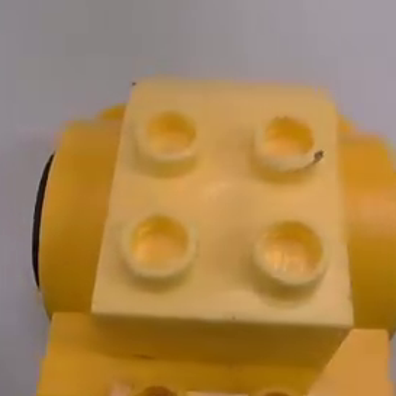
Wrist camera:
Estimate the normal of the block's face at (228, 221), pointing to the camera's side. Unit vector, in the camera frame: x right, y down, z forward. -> (-0.02, -0.43, -0.90)
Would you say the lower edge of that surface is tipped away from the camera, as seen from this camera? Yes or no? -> No.
